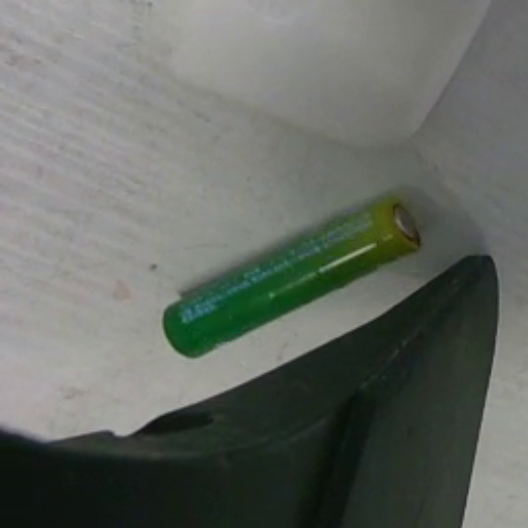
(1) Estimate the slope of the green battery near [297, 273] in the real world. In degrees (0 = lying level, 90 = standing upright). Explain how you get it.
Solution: Ends: right [411, 215]; left [167, 338]
Axis, left to right (right, down, forward): (0.80, -0.43, -0.43)
Up: (-0.11, 0.67, -0.74)
Result: 3 degrees
